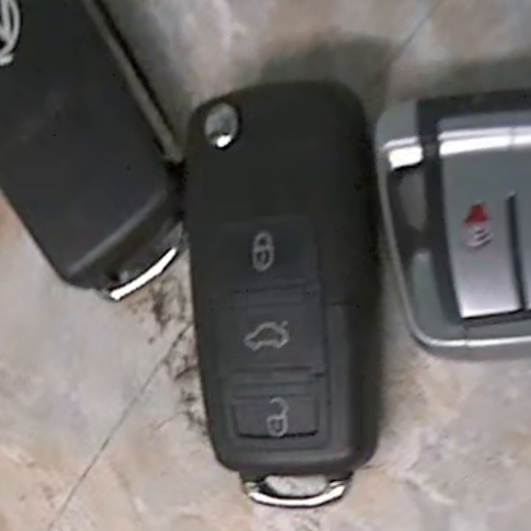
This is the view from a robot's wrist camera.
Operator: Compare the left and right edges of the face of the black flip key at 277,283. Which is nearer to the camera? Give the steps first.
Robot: Normal (right, down, forward): x=-0.32, y=-0.12, z=-0.94
Result: the right edge
